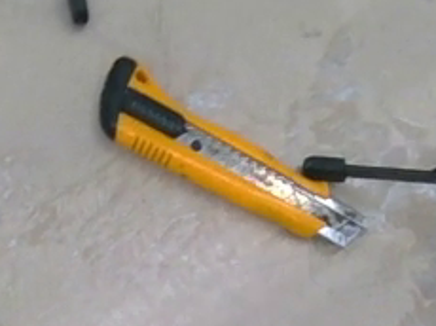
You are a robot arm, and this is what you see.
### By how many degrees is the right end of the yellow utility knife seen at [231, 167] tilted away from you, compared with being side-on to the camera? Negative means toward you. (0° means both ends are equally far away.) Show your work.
Ends: right [360, 236]; left [98, 96]
Axis, left to right (right, down, forward): x=0.89, y=0.46, z=0.08
Result: 6

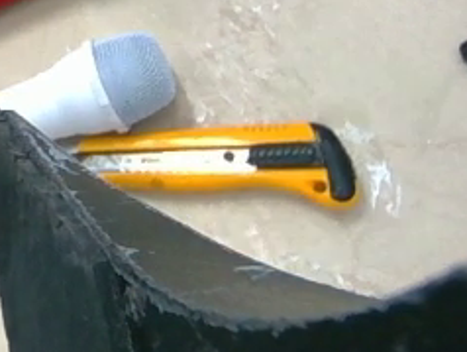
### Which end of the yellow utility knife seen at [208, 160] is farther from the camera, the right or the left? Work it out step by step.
Ends: right [355, 158]; left [75, 161]
Axis, left to right (right, down, forward): x=0.99, y=-0.04, z=-0.16
Result: the left end

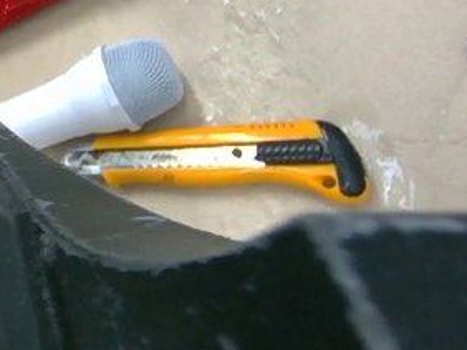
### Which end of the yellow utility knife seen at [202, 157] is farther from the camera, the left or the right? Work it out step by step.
Ends: right [362, 152]; left [63, 161]
Axis, left to right (right, down, forward): x=0.98, y=-0.08, z=-0.21
Result: the left end

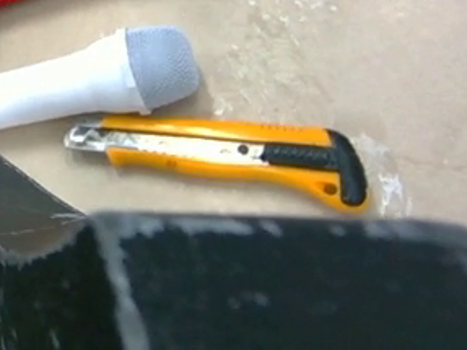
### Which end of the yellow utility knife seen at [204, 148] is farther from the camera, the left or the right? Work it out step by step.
Ends: right [369, 165]; left [65, 133]
Axis, left to right (right, down, forward): x=0.98, y=0.07, z=-0.16
Result: the left end

